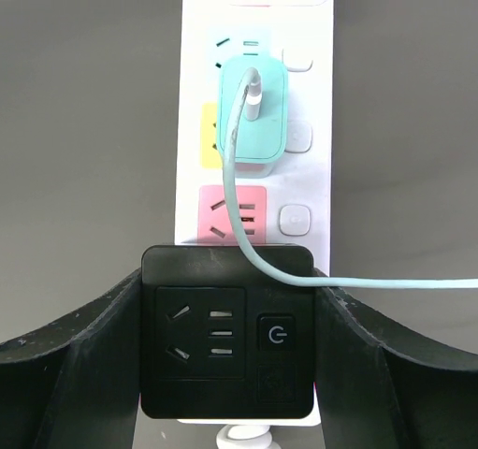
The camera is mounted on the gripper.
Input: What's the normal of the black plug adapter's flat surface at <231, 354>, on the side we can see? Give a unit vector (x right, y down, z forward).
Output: [0.01, -0.01, -1.00]
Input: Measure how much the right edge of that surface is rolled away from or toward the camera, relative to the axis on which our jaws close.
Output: 0 deg
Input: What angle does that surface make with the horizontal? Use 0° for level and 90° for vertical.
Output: 2 deg
